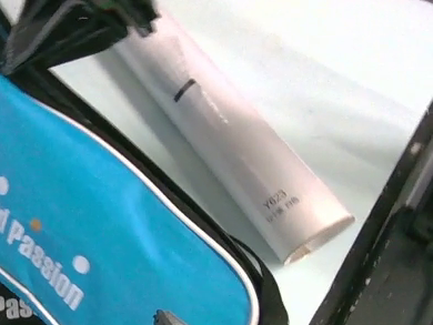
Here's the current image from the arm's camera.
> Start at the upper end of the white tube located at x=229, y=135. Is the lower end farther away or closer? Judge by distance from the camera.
closer
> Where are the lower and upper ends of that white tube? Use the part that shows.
x=321, y=245 and x=136, y=24
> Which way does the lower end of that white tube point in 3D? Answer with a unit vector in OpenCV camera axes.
[0.57, 0.71, -0.41]
